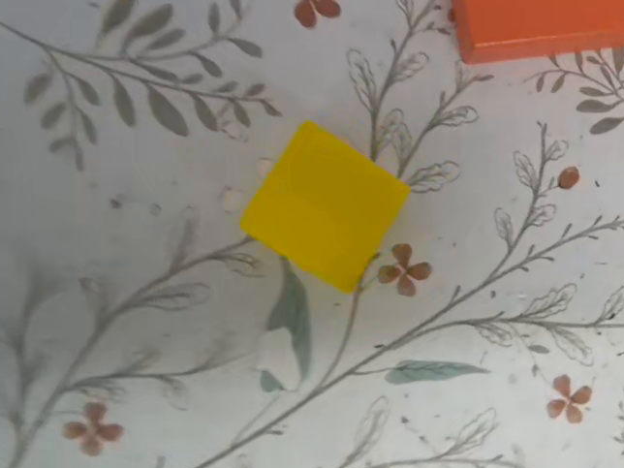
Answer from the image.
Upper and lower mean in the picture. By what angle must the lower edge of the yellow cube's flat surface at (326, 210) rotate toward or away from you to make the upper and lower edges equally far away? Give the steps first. Normal (right, down, forward): (-0.07, -0.06, -1.00)
Result: Turn it away from me by 6°.
